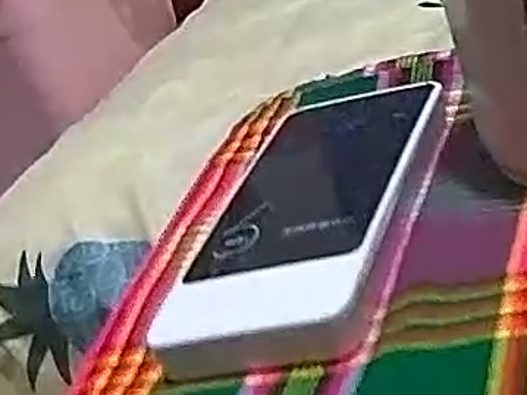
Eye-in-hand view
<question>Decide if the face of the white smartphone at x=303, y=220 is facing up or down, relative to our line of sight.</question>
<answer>up</answer>
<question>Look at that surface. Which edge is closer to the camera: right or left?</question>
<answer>right</answer>
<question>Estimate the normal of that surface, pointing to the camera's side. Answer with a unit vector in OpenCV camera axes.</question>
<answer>x=-0.36, y=-0.83, z=-0.42</answer>
